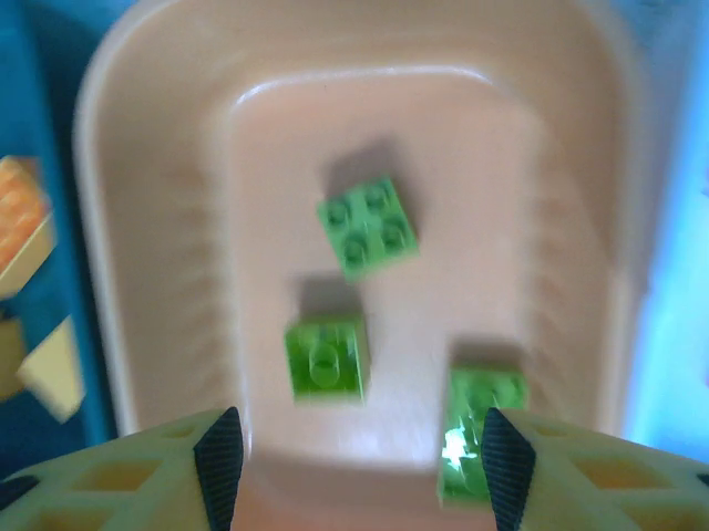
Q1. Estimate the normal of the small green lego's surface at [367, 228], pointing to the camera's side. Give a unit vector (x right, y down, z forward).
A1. x=-0.15, y=0.18, z=-0.97

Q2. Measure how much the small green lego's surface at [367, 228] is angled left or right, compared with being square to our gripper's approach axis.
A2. 8° left

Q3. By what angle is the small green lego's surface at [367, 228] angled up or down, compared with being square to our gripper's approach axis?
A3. 16° up

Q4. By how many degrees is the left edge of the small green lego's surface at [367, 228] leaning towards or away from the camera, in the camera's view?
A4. 7° away

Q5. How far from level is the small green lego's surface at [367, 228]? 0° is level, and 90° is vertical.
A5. 2°

